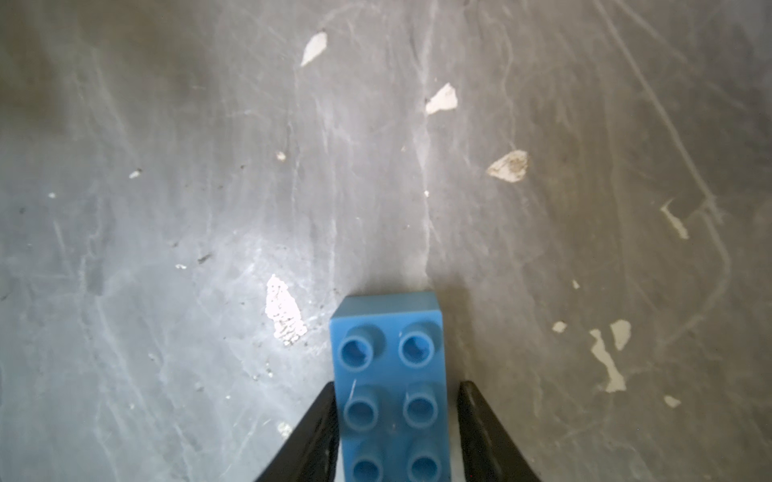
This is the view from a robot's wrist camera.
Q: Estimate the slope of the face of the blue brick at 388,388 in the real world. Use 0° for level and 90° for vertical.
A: 4°
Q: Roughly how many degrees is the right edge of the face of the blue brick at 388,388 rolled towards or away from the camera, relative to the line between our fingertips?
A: away by 2°
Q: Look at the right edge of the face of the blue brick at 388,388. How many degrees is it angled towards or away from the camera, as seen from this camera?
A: 0°
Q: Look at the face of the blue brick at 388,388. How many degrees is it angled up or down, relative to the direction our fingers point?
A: up by 24°
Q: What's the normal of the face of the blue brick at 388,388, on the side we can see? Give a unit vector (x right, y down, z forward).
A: x=-0.01, y=0.04, z=-1.00
